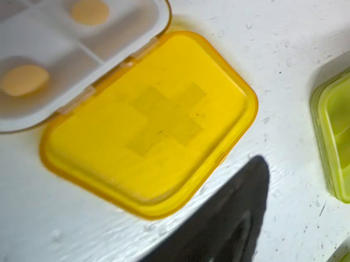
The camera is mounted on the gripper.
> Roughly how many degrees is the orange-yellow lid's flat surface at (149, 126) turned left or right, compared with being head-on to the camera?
16 degrees right
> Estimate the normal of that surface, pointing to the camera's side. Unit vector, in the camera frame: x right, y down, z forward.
x=0.31, y=0.28, z=-0.91
